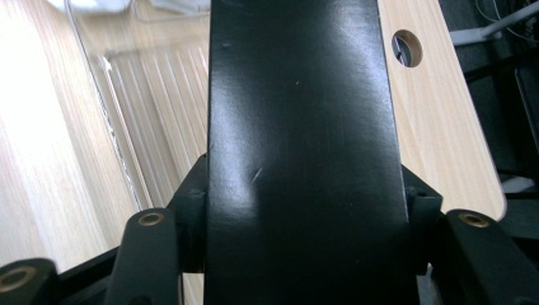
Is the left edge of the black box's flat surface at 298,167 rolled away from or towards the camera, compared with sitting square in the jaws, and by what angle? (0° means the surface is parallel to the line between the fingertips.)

1 degree towards the camera

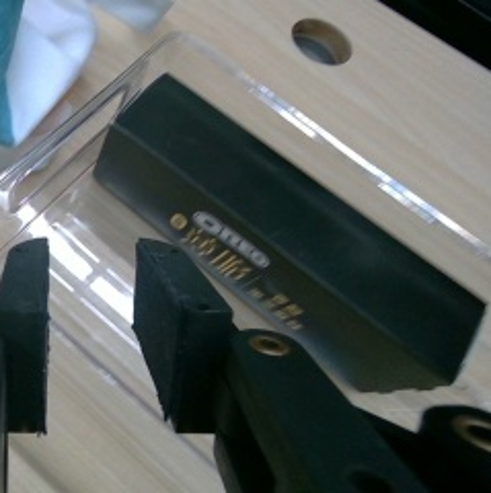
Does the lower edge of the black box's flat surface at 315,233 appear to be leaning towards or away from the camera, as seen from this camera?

towards the camera

